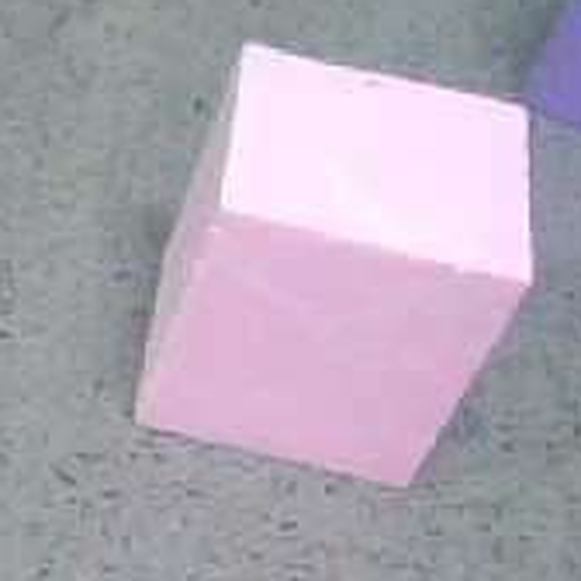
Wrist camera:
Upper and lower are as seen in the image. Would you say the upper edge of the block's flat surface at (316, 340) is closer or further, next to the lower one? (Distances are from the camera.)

closer

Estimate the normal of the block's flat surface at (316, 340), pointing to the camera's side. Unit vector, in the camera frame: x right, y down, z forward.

[-0.06, 0.61, -0.79]

